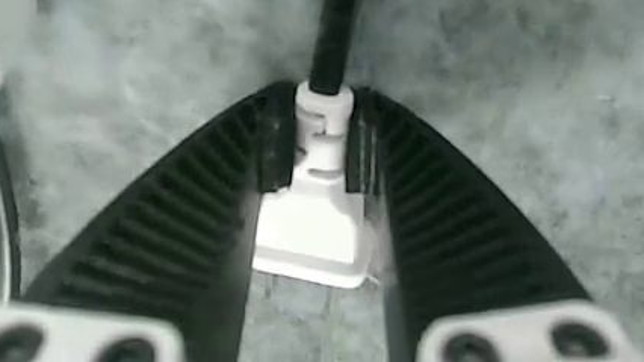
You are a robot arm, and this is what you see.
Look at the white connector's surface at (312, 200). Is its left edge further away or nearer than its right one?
Further away.

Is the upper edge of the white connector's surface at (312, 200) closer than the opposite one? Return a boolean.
True

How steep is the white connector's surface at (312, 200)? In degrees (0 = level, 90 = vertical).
5°.

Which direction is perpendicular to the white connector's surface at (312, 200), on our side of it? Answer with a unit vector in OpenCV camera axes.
(-0.15, 0.69, -0.71)

